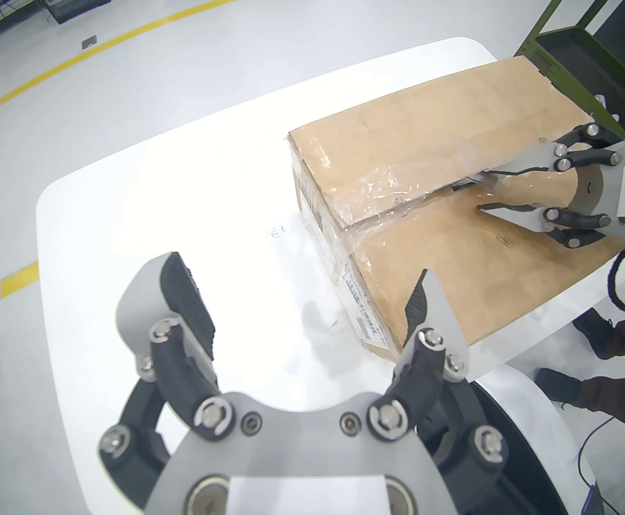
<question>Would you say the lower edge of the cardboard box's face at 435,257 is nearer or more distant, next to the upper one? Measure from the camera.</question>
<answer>Nearer</answer>
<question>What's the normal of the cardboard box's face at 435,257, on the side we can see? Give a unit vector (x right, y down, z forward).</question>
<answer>[0.01, -0.25, -0.97]</answer>
